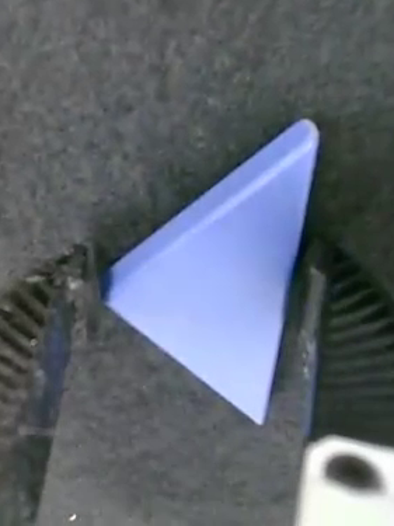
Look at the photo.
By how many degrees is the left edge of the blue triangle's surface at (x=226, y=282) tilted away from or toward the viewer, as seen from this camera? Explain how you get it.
Normal (right, down, forward): (0.05, 0.60, -0.80)
Result: Toward by 6°

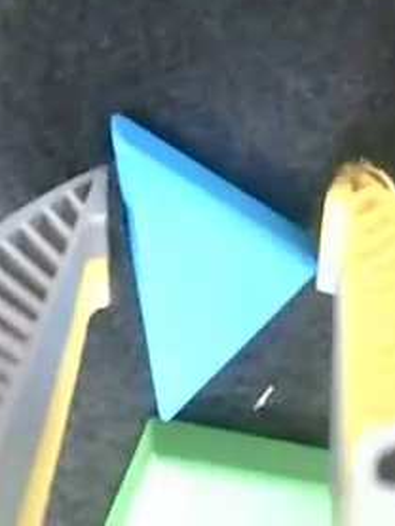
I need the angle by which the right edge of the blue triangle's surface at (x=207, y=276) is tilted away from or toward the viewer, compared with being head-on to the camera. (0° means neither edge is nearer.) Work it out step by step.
Normal (right, down, forward): (-0.01, 0.56, -0.83)
Result: 0°

